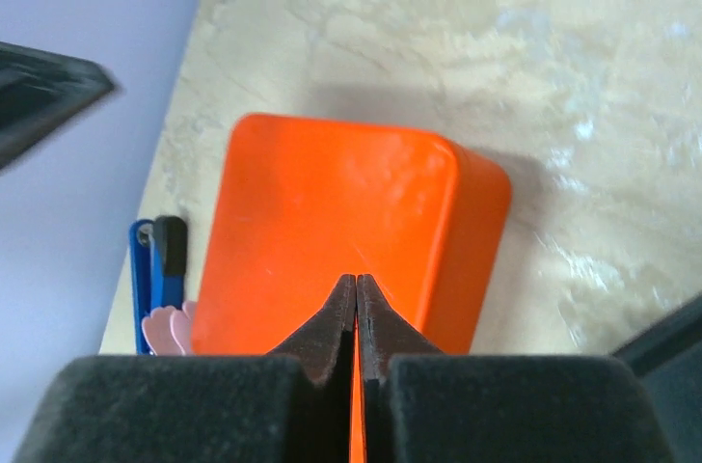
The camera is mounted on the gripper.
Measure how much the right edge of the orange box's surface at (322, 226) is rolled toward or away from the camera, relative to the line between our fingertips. Toward the camera by 39 degrees
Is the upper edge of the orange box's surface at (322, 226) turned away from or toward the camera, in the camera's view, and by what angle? Away from the camera by 6 degrees
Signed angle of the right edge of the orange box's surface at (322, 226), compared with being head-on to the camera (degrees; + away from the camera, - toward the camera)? -44
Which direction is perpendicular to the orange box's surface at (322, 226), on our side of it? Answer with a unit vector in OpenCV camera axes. (-0.65, -0.06, -0.76)
